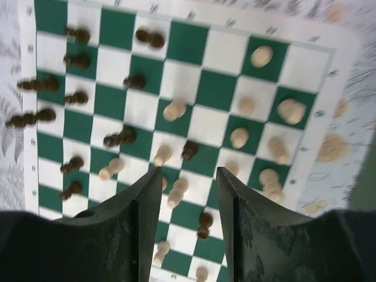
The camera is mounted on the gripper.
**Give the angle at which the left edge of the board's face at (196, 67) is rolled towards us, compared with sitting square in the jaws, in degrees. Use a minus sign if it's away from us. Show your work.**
Normal (right, down, forward): (-0.19, 0.27, -0.94)
Line between the fingertips: (1.00, -0.01, -0.01)
Result: -11

